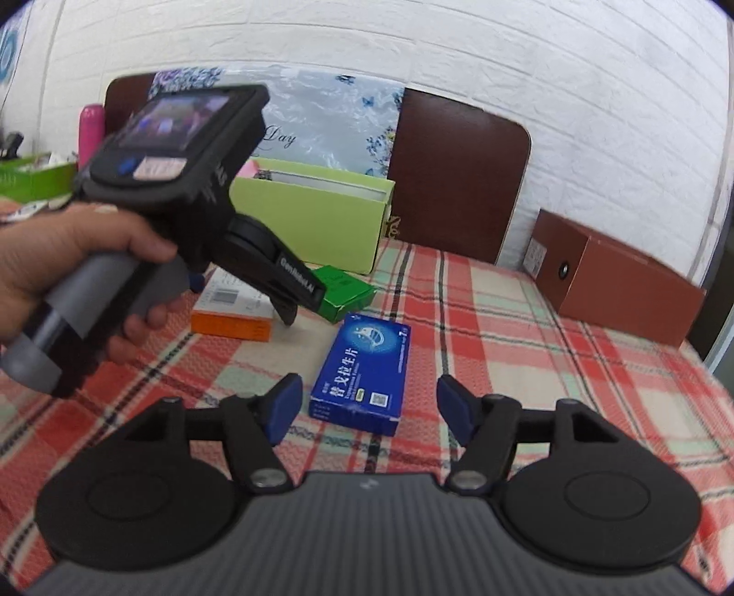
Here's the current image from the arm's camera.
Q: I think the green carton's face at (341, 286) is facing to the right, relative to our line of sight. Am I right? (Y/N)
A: Y
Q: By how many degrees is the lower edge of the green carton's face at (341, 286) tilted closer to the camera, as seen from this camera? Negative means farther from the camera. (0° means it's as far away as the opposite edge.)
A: 62
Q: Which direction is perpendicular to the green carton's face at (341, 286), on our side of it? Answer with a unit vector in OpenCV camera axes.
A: [0.20, -0.85, -0.48]
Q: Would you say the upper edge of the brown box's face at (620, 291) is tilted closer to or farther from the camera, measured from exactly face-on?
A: Closer to the camera
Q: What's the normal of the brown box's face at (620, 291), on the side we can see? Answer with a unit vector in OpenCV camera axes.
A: [-0.13, 0.46, -0.88]
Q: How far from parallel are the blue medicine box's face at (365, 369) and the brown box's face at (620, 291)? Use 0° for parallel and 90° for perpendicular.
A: 89°
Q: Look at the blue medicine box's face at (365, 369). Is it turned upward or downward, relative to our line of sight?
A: Upward
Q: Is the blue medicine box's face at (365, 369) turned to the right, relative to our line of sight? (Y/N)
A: Y
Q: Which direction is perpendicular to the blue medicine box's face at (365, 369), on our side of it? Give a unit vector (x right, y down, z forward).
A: [0.18, -0.85, -0.49]
